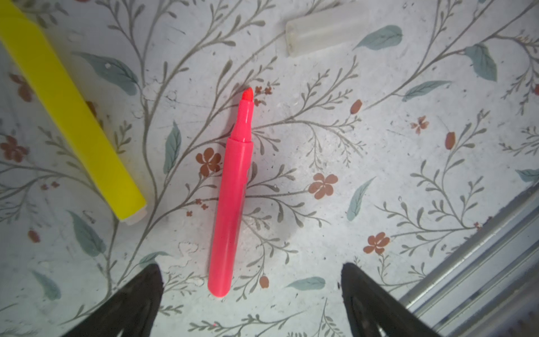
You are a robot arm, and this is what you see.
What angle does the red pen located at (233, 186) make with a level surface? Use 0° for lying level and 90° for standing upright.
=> 1°.
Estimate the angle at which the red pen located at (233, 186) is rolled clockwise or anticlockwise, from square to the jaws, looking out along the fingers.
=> Clockwise by 11°.
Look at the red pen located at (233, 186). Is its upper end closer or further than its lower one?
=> Closer.
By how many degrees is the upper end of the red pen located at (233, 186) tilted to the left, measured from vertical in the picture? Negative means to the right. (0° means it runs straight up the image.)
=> -9
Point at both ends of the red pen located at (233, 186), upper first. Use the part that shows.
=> (248, 87) and (215, 297)
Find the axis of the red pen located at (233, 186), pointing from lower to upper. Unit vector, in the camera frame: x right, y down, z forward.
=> [0.20, -0.96, -0.21]
